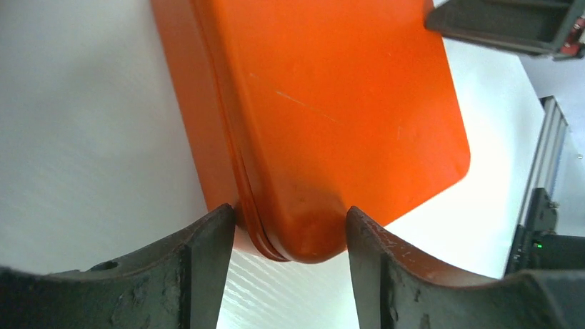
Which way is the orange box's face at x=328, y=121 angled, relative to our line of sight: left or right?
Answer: right
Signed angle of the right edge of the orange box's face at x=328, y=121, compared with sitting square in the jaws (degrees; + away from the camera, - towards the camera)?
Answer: 34
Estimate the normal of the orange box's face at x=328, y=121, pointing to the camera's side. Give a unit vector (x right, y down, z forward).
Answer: [0.53, -0.13, -0.84]
